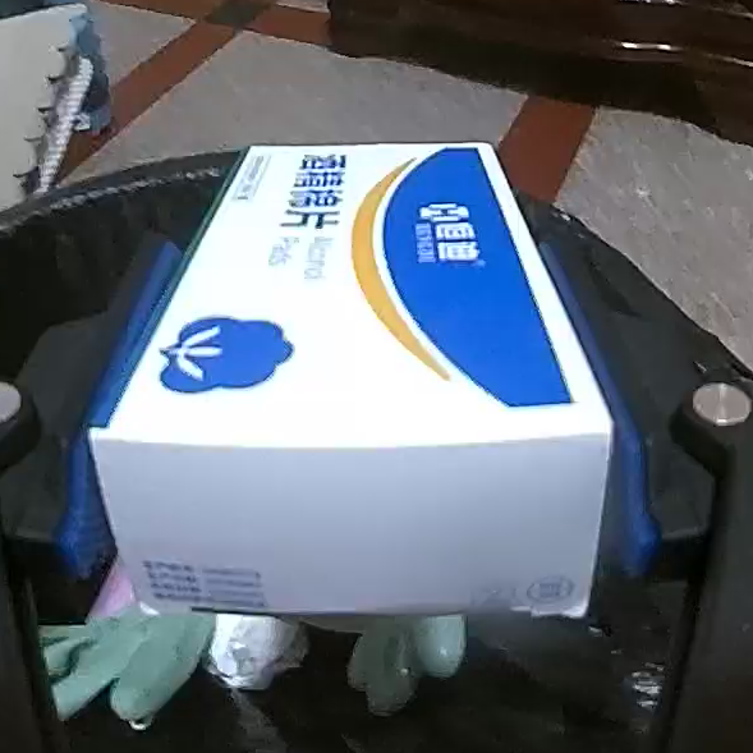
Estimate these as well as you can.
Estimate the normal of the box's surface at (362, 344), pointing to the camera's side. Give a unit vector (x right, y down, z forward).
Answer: (-0.02, -0.81, -0.59)
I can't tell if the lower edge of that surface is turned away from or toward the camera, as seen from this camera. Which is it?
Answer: Toward the camera
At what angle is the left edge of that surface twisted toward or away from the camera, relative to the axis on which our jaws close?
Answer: Away from the camera by 2°
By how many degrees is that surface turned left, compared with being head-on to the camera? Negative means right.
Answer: 3
